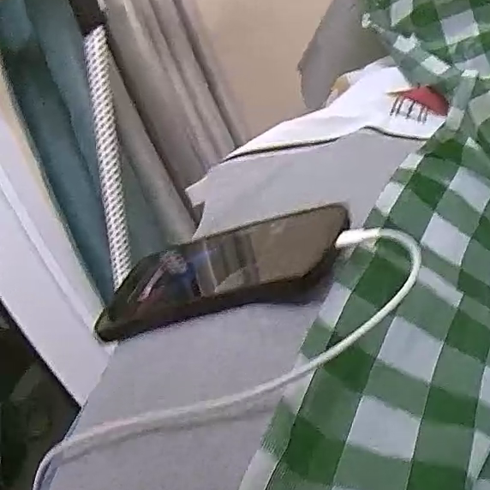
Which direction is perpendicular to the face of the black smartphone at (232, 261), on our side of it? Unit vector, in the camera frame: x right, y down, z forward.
(-0.39, -0.82, -0.41)
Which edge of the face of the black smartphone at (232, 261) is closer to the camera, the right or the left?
Right
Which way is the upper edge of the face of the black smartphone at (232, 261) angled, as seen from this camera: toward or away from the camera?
Away
